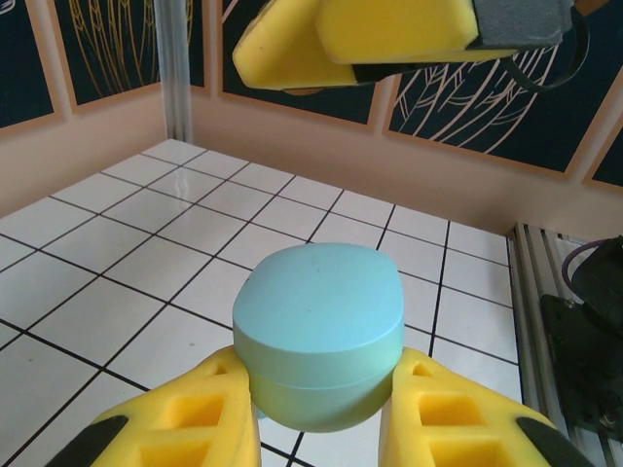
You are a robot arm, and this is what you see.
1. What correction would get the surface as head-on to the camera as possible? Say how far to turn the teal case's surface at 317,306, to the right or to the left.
turn it to the right by 3 degrees
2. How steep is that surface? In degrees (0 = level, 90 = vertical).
11 degrees
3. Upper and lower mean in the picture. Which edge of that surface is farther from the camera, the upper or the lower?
the upper edge
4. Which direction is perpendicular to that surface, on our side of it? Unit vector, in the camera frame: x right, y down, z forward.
x=-0.04, y=-0.87, z=-0.49
